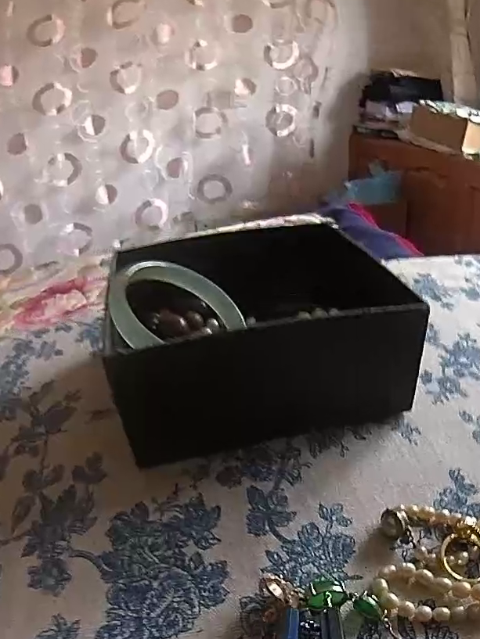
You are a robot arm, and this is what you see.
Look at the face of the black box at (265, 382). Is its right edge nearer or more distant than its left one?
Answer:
more distant
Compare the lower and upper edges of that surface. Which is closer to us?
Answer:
upper
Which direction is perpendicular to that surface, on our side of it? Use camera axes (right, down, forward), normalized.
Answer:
(0.20, 0.44, -0.88)
